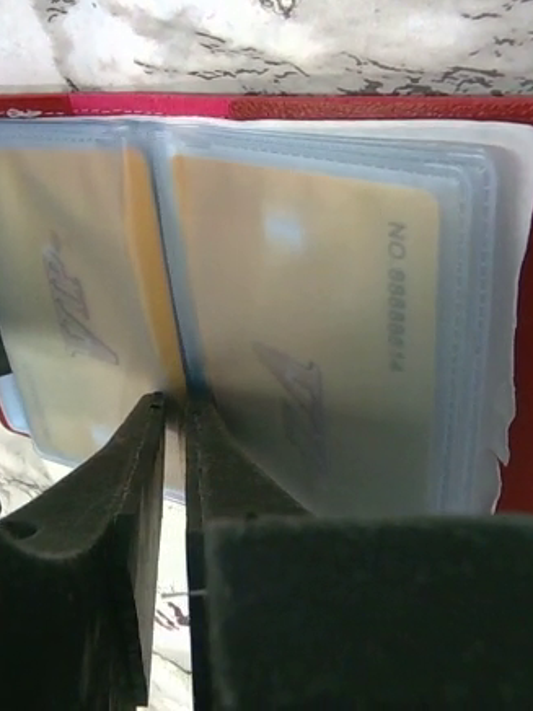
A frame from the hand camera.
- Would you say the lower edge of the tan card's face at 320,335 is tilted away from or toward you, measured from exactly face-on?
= away from me
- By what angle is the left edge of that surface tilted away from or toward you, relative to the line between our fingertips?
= away from me by 38°
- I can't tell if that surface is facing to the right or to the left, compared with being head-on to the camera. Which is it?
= to the left
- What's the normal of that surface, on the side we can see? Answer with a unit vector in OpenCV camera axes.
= (-0.55, 0.44, -0.71)
